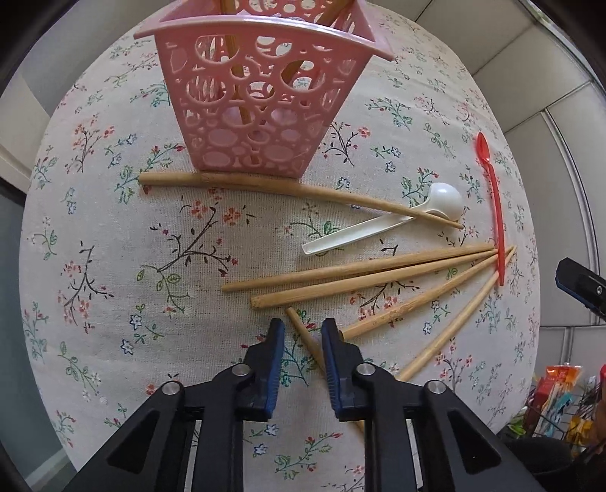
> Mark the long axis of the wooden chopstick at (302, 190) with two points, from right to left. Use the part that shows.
(464, 228) and (138, 178)
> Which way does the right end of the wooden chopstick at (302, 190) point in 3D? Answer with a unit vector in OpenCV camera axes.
(0.98, 0.11, 0.18)
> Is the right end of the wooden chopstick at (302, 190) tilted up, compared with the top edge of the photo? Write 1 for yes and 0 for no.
0
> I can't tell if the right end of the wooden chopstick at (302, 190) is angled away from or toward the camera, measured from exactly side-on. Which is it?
away
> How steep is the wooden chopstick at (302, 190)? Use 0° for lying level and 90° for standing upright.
2°
